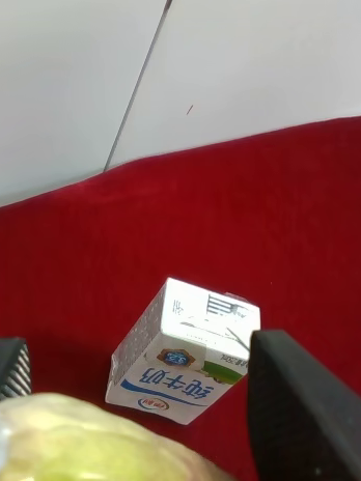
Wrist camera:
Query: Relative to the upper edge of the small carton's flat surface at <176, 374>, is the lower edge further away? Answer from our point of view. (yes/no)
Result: yes
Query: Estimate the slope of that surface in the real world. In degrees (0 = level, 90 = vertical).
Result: 89°
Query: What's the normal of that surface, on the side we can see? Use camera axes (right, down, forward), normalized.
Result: [-0.05, 0.77, -0.64]
